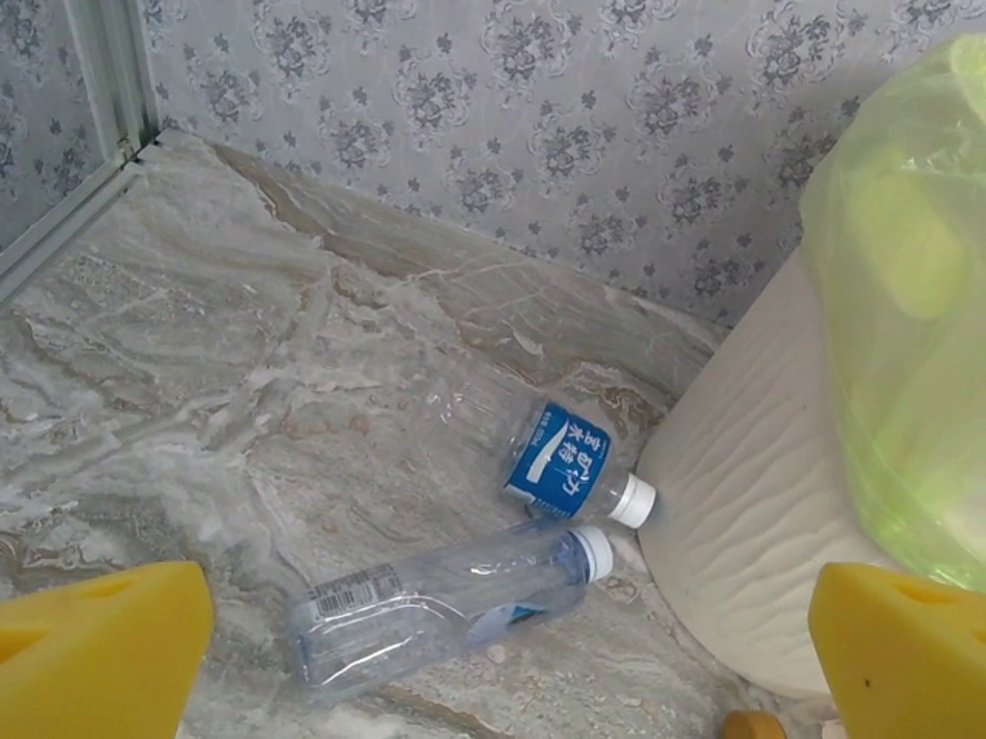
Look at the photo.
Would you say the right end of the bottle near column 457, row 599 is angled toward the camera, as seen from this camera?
No.
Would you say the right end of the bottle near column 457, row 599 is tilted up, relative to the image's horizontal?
Yes.
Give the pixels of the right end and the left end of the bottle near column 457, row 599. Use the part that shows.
column 608, row 542 and column 292, row 660
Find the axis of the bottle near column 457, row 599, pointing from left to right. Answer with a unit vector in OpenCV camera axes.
(0.87, -0.16, 0.47)
